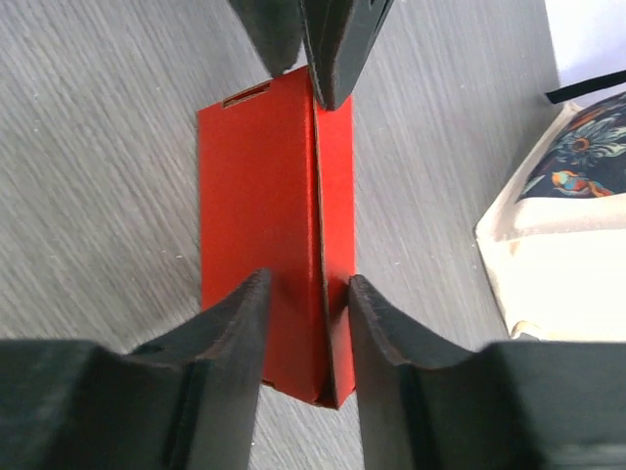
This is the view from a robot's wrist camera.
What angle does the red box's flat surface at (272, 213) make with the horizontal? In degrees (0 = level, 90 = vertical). 86°.
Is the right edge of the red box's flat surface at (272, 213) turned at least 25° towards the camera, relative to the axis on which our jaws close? Yes.
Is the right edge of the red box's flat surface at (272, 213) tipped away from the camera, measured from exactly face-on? No.
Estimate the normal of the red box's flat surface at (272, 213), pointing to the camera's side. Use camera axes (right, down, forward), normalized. x=-0.72, y=0.02, z=-0.69
